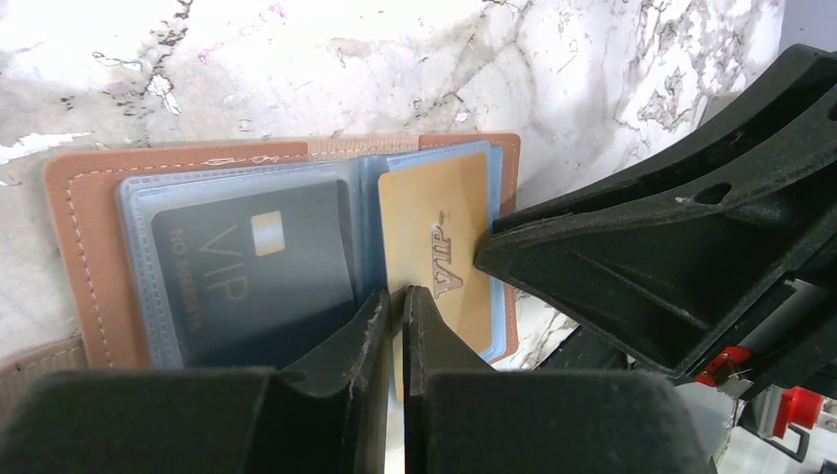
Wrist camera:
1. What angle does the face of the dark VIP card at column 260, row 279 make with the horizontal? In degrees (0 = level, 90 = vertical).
2 degrees.
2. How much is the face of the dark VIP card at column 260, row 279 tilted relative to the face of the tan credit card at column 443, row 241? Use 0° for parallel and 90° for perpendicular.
1 degree.
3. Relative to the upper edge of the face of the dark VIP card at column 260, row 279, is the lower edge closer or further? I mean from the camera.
Further.
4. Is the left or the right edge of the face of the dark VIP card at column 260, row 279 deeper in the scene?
Right.
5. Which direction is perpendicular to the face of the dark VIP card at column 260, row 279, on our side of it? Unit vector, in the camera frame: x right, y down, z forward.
[0.66, 0.17, -0.73]
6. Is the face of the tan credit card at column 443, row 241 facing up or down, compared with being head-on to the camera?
Down.
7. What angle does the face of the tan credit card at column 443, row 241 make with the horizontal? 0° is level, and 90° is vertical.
2 degrees.
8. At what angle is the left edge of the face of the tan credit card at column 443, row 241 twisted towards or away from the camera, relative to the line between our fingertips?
Towards by 41 degrees.
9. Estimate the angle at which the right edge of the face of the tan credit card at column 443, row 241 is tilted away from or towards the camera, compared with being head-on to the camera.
Away by 45 degrees.
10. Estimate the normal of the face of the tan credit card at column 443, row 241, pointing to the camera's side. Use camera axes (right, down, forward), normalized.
[0.66, 0.15, -0.74]
